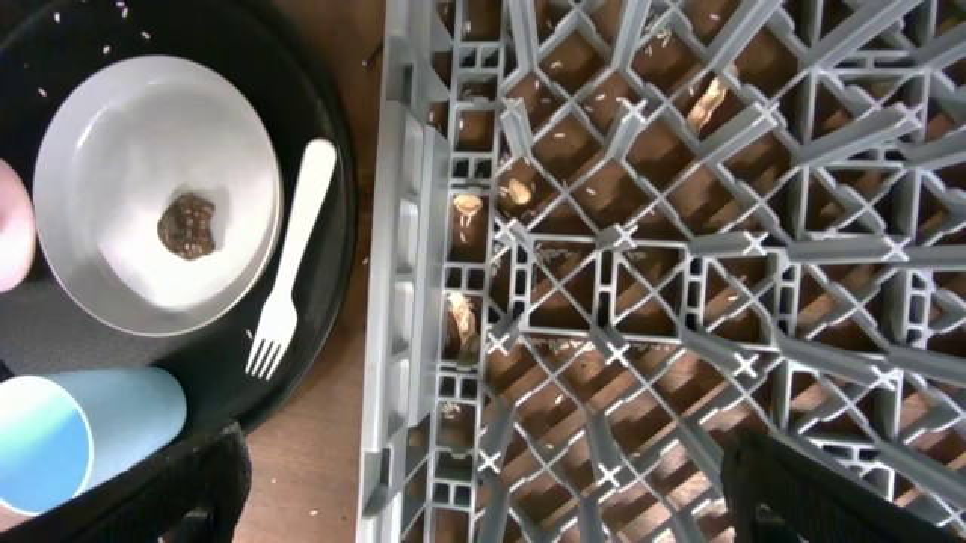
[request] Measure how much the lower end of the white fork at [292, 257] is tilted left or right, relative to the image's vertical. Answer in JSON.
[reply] {"direction": "left", "degrees": 14}
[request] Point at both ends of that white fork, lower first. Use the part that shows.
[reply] [262, 378] and [322, 139]
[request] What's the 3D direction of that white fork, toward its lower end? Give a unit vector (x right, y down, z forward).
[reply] [-0.27, 0.96, 0.07]
